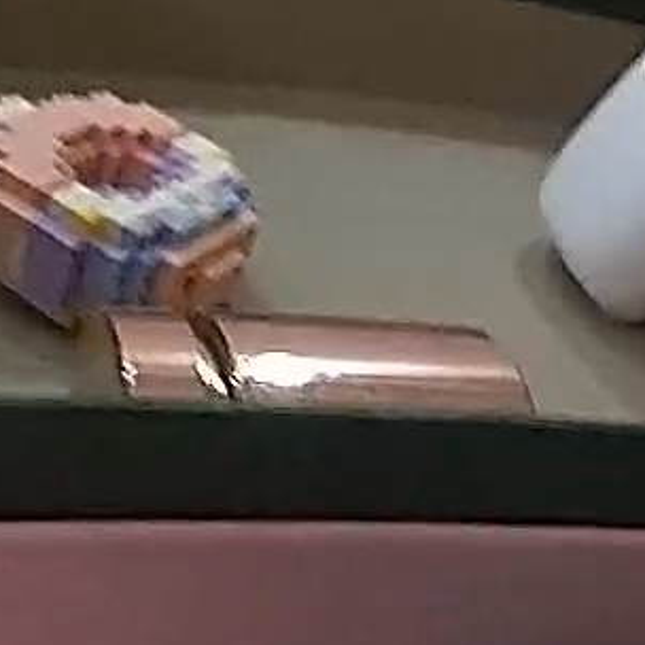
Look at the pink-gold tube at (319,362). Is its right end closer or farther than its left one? Farther
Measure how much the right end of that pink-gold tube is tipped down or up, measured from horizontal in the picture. Down by 3 degrees
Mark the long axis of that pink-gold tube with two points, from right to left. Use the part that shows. (533,378) and (104,353)
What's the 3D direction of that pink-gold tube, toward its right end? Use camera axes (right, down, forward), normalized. x=0.94, y=0.05, z=0.34
